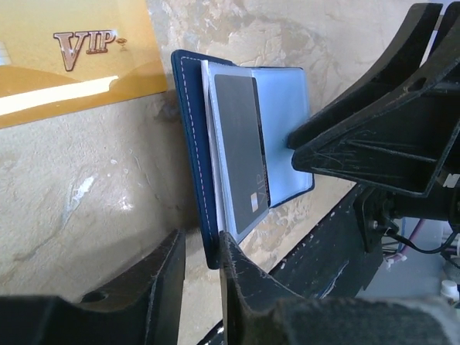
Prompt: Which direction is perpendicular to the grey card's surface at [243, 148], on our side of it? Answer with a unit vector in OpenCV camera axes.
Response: x=0.87, y=-0.03, z=-0.50

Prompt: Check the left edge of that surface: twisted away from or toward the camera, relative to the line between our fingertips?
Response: Toward the camera.

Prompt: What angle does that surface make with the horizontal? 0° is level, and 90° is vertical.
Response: 16°.

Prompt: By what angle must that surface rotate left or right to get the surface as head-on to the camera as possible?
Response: Turn it left by 63°.

